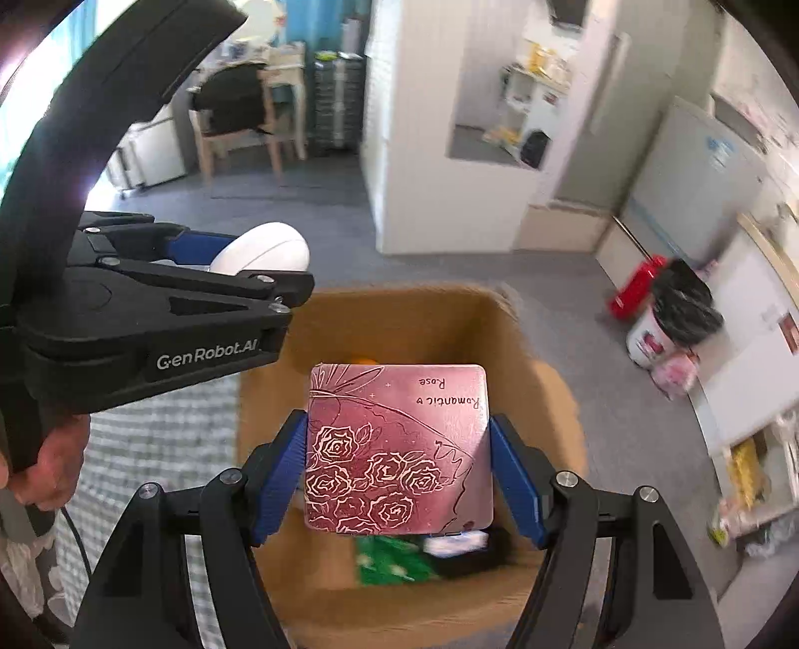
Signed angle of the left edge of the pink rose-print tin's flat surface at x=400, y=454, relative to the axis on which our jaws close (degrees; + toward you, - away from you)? 1
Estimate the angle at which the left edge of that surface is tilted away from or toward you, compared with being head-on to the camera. Toward by 1°.
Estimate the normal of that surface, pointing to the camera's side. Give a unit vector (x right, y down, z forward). [0.02, -0.39, -0.92]
